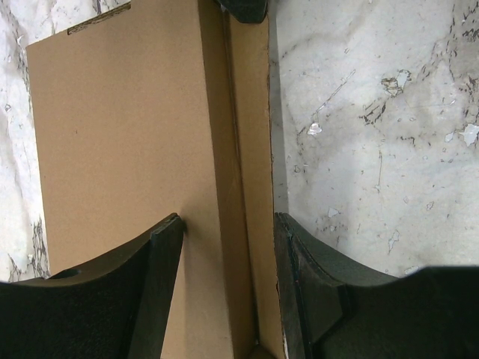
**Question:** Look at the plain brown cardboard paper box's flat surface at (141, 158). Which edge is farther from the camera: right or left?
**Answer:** Left

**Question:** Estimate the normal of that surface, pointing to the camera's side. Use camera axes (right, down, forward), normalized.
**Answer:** x=-0.39, y=0.04, z=-0.92

